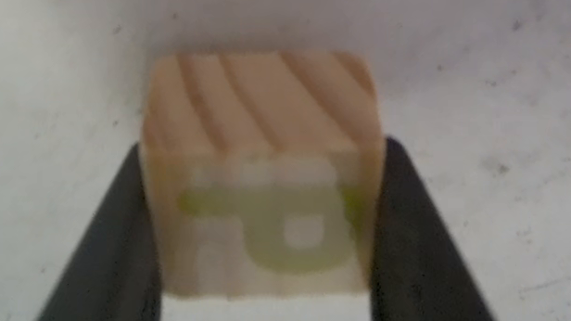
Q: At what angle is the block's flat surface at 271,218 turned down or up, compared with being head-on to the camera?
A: 52 degrees down.
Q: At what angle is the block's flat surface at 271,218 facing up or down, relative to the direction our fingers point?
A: 5 degrees up.
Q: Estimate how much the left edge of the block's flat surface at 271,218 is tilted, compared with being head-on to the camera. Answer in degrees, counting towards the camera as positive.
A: 3
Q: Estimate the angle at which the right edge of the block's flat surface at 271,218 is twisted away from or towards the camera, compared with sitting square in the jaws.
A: 2 degrees away from the camera.
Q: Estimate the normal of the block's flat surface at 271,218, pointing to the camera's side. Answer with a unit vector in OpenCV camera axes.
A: [0.05, 0.74, -0.67]
